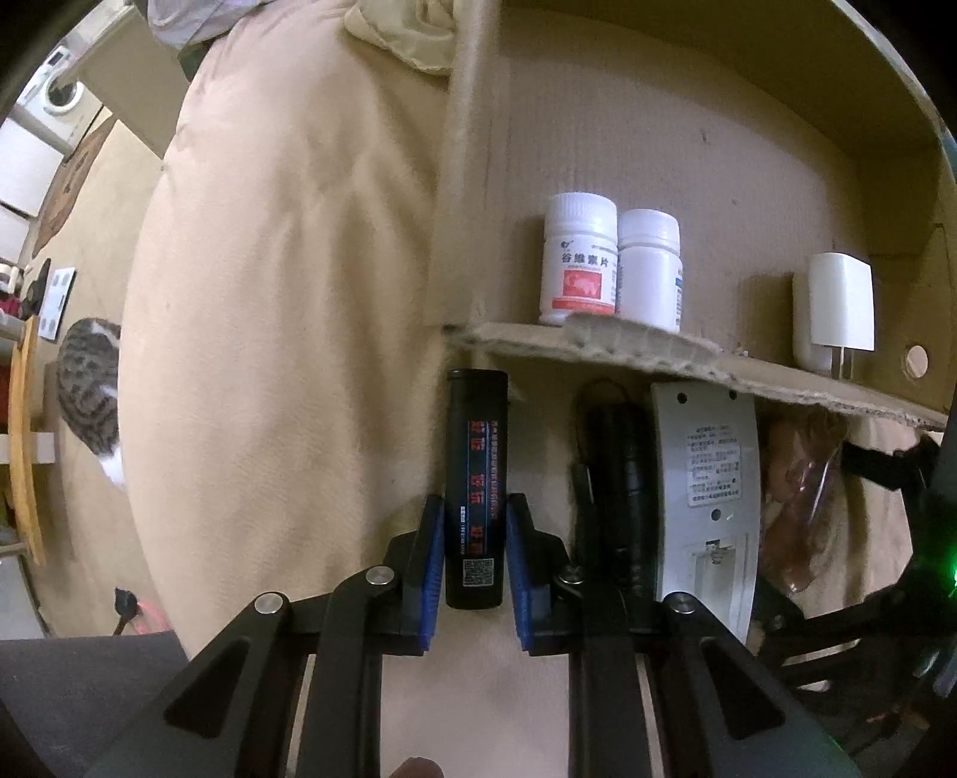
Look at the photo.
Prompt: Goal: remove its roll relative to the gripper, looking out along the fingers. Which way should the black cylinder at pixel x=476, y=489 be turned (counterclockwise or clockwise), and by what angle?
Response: turn it 1° counterclockwise

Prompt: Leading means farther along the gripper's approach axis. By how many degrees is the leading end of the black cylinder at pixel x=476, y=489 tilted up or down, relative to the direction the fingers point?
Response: 70° up

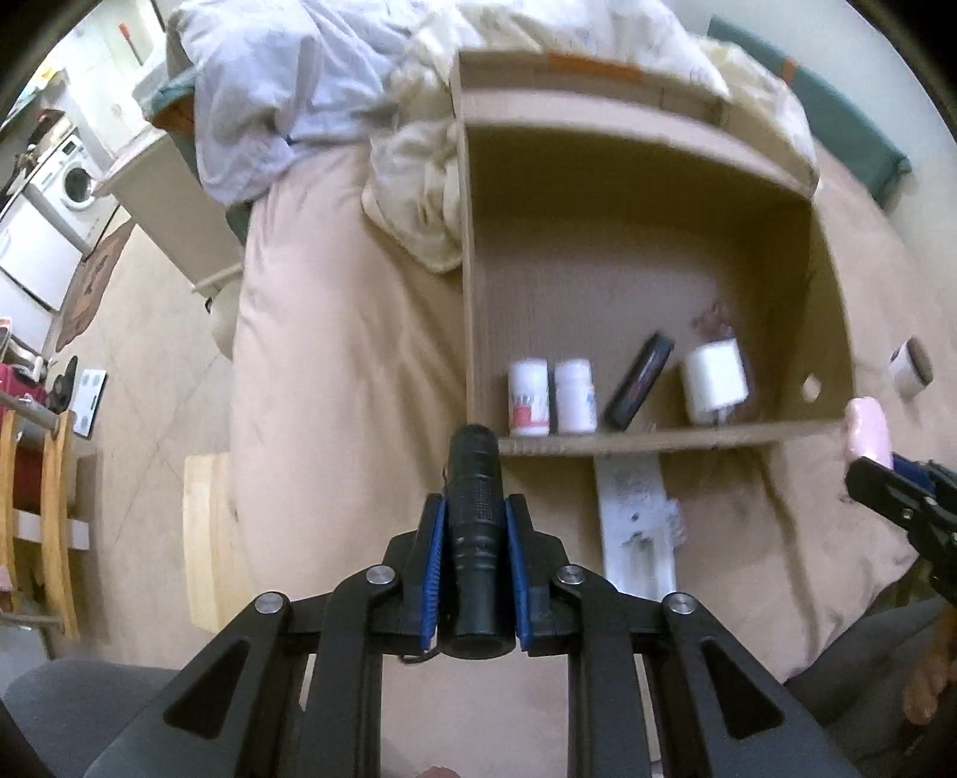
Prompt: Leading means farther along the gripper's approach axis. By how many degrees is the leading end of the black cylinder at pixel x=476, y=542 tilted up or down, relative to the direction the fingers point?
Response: 22° up

